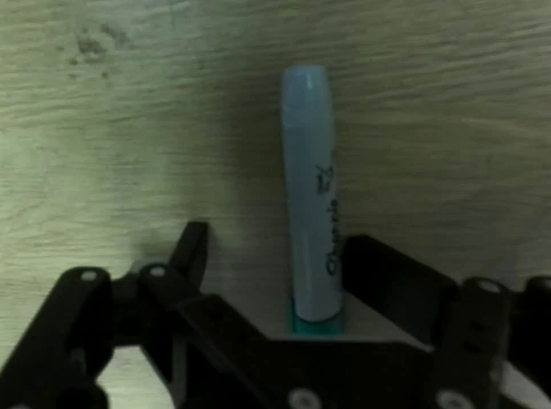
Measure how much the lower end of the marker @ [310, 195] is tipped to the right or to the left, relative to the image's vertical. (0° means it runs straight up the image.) right by 3 degrees
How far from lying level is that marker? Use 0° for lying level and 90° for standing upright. 4 degrees
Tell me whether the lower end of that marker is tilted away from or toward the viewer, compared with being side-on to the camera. away
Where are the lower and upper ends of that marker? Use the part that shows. [316, 323] and [305, 65]
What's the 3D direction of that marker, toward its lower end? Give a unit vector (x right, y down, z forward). [0.07, 0.93, 0.36]
